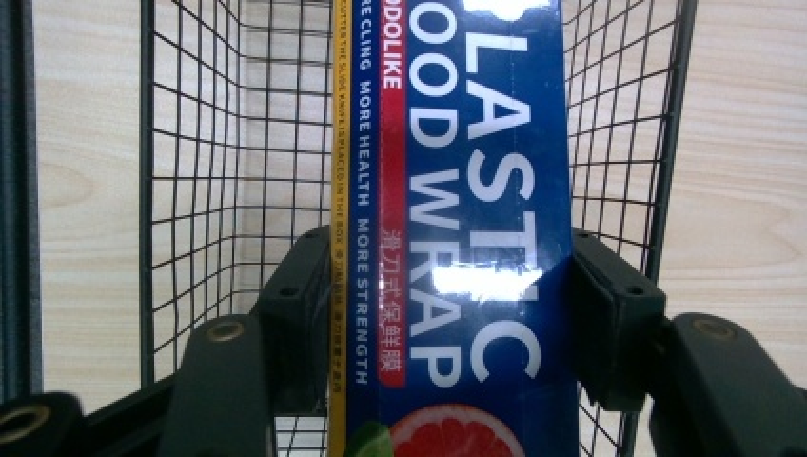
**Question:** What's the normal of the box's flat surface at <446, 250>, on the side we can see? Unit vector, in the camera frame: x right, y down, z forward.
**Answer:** (0.12, -0.13, -0.98)

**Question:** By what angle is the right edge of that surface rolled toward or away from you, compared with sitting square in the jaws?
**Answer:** 7° away

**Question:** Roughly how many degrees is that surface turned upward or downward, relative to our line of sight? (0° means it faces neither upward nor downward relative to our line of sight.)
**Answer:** 5° up

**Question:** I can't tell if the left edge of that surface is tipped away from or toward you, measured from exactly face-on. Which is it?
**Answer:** Toward

